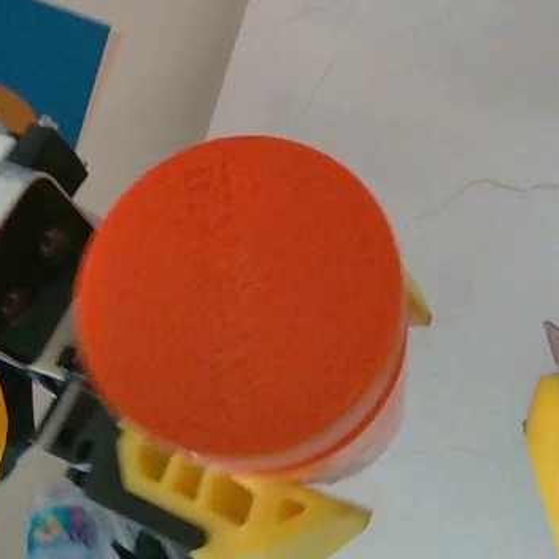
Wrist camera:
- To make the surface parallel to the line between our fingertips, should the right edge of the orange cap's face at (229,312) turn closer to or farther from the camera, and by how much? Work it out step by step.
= Normal (right, down, forward): (-0.16, -0.27, -0.95)
Line between the fingertips: (1.00, 0.00, 0.03)
Result: turn it farther from the camera by 11 degrees
